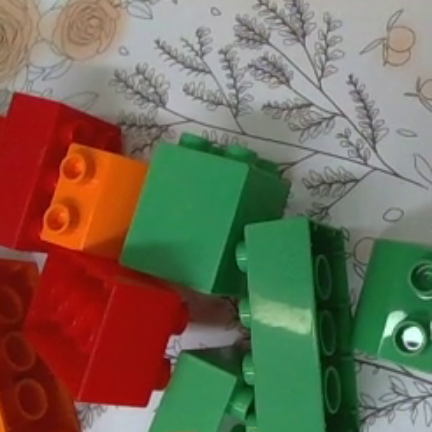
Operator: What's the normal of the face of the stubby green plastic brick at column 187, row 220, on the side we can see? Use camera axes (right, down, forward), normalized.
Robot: x=-0.46, y=-0.14, z=-0.88
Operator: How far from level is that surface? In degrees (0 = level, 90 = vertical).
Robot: 0 degrees
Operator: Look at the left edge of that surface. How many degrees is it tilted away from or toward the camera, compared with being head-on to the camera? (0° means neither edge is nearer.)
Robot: Away by 30 degrees
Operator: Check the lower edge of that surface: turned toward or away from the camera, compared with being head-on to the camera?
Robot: Toward
